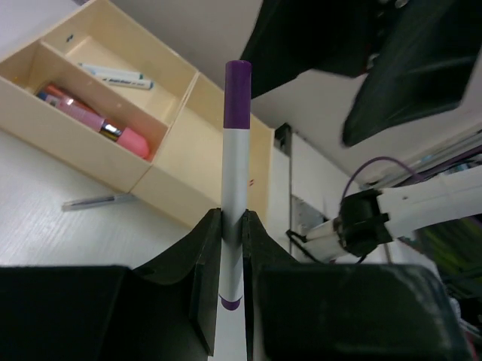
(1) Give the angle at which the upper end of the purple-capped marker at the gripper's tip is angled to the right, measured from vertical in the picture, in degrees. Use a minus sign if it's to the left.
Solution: 3
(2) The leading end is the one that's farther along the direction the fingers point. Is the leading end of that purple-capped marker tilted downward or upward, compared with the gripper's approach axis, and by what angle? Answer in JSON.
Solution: {"direction": "up", "degrees": 49}
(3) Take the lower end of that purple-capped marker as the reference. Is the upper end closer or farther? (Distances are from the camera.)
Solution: closer
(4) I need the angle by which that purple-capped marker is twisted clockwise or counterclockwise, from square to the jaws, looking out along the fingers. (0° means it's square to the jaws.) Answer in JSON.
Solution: {"direction": "CW", "degrees": 5}
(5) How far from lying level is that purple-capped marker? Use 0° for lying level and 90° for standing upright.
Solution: 35 degrees
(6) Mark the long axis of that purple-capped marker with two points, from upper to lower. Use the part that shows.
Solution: (241, 60) and (227, 310)
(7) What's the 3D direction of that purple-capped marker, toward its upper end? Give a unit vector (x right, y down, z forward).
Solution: [0.06, -0.99, -0.15]
